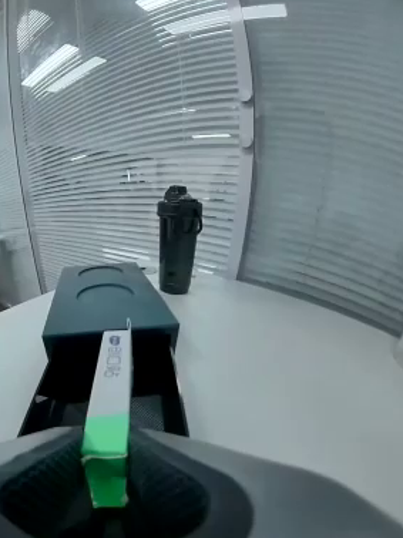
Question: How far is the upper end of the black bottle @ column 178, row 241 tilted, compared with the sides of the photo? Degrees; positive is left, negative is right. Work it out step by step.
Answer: Ends: upper column 181, row 185; lower column 172, row 294
Result: -5

